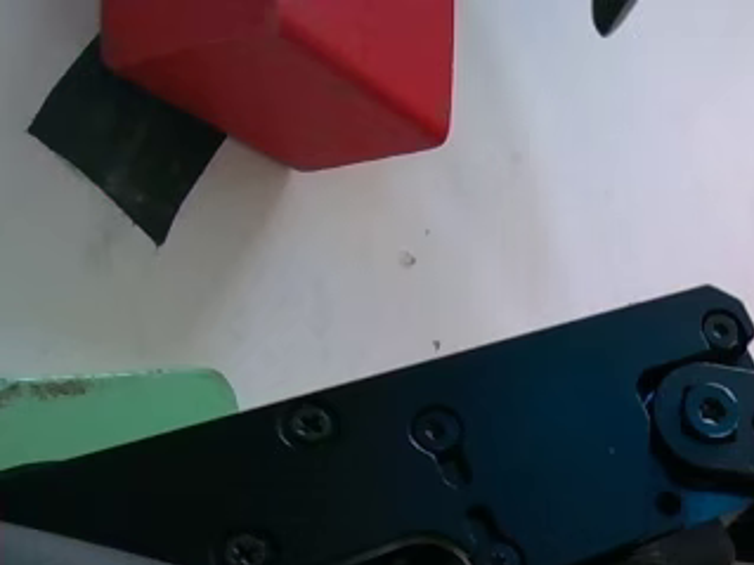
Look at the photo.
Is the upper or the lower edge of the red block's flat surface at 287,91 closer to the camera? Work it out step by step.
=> Normal (right, down, forward): x=-0.11, y=0.95, z=-0.30
Result: upper
